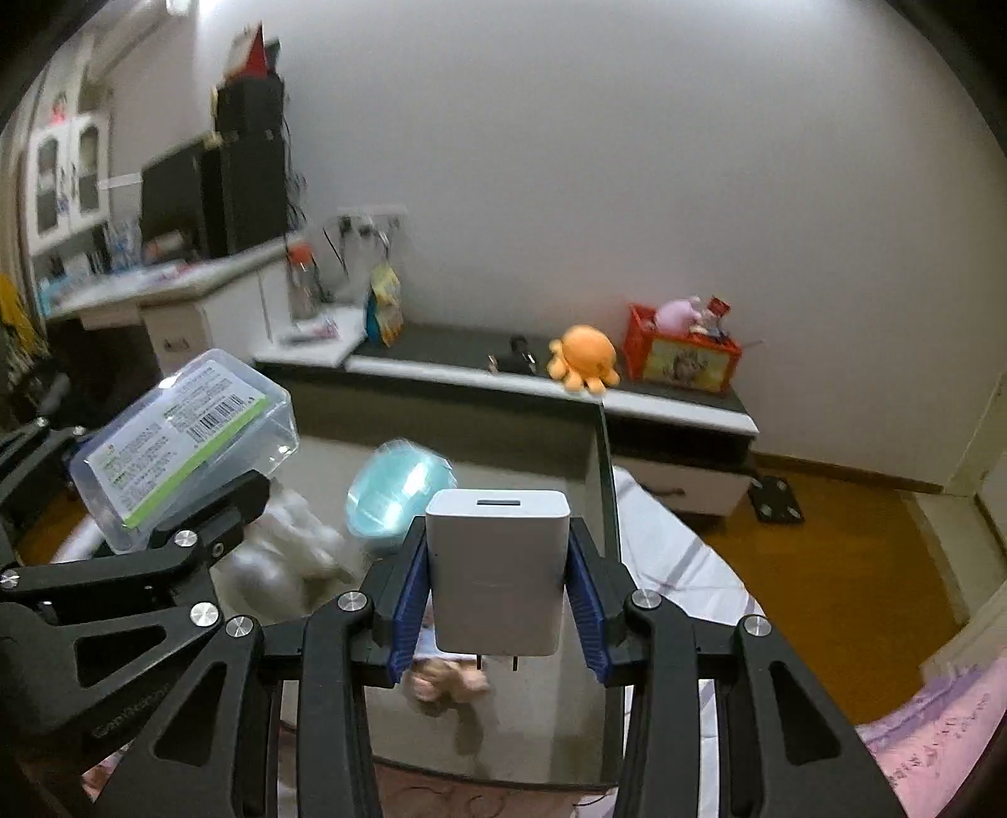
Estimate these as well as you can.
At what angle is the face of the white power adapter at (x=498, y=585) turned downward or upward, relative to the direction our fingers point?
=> Up by 6 degrees
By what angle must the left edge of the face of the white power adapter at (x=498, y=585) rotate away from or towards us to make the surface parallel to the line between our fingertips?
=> Turn it towards us by 4 degrees
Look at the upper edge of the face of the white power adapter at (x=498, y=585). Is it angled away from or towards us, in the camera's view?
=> Towards
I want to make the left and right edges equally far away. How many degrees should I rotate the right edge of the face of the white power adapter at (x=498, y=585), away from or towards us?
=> Turn it away from us by 4 degrees
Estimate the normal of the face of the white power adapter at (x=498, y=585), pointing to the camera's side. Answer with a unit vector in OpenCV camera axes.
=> x=-0.05, y=0.10, z=-0.99
